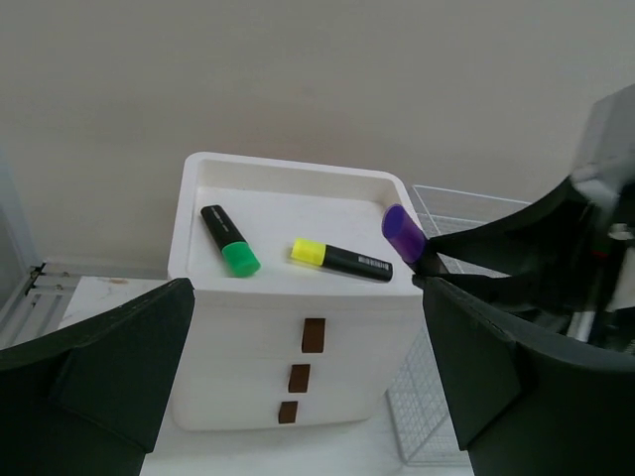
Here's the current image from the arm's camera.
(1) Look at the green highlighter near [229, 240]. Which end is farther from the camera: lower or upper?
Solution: The upper end.
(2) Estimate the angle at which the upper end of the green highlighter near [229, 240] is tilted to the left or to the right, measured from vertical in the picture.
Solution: To the left by 31°.
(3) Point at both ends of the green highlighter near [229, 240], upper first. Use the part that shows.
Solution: [208, 205] and [250, 275]
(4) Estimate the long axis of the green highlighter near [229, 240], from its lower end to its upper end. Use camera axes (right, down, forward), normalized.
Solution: x=-0.50, y=-0.59, z=0.63
